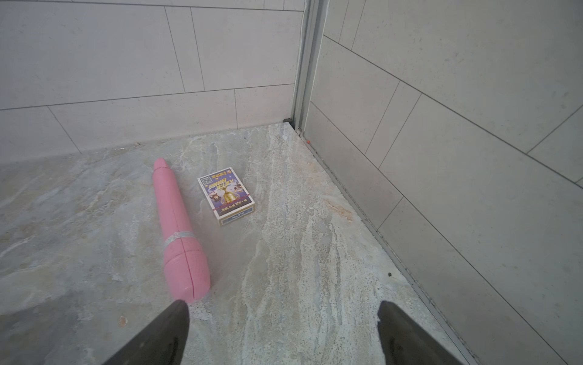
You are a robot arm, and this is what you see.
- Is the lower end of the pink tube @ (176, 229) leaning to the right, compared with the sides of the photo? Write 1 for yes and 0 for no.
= 1
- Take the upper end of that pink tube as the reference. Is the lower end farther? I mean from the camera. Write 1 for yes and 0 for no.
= 0
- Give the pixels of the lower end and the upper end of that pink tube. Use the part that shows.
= (194, 301) and (159, 158)
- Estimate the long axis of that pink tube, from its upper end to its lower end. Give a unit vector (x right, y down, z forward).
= x=0.53, y=0.58, z=-0.62
